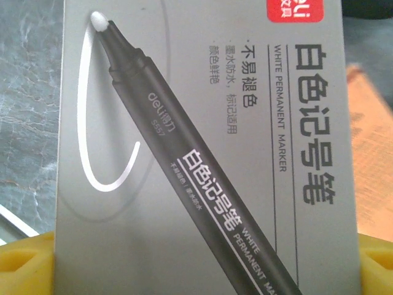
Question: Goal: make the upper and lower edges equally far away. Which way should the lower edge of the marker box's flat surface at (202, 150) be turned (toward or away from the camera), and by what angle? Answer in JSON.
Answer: {"turn": "away", "degrees": 3}

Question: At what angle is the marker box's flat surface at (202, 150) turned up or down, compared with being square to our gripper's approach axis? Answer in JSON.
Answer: {"direction": "up", "degrees": 30}

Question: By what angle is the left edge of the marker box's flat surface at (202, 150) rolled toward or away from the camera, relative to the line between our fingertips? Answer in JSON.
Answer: {"direction": "none", "degrees": 0}

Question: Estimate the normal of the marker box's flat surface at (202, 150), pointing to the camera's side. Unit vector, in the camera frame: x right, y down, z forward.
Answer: [-0.01, -0.06, -1.00]

